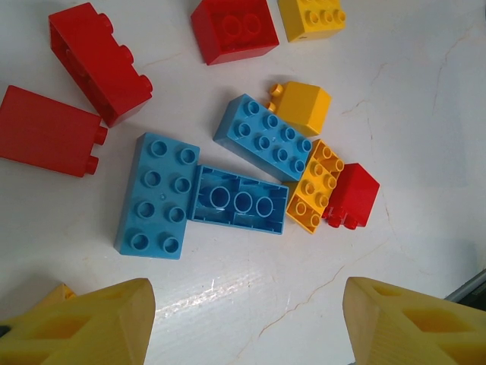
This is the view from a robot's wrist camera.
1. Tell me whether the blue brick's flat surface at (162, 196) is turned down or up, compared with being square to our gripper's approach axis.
up
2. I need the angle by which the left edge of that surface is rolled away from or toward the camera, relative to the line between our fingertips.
30° toward
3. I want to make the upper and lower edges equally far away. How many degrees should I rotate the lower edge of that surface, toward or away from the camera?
turn it 1° away from the camera
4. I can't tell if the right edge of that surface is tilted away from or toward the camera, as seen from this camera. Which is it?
away
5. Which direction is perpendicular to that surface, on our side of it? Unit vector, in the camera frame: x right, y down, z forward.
[0.49, -0.05, -0.87]
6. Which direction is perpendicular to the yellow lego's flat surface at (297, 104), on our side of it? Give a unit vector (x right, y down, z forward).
[-0.21, -0.32, -0.93]
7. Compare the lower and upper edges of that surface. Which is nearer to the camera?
lower
